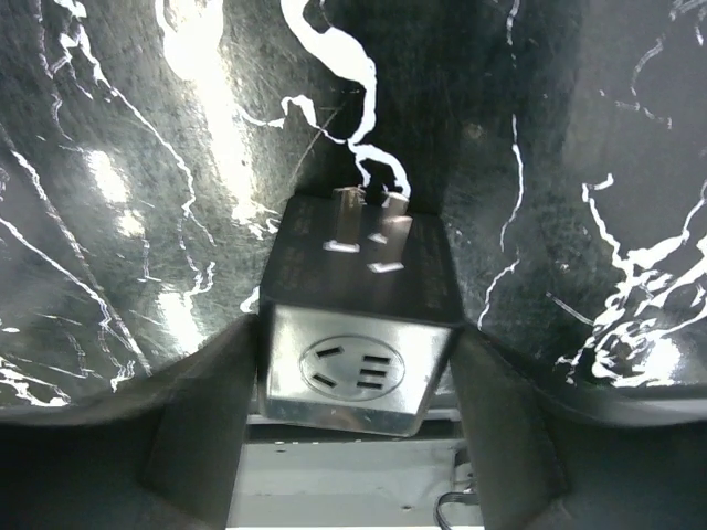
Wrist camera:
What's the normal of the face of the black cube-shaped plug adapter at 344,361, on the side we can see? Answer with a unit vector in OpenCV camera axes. x=-0.03, y=0.59, z=-0.81
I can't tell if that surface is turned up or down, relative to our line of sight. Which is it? down
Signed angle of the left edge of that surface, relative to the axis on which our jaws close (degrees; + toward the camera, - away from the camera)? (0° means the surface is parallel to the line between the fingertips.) -1
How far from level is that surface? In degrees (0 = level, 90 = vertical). 1 degree
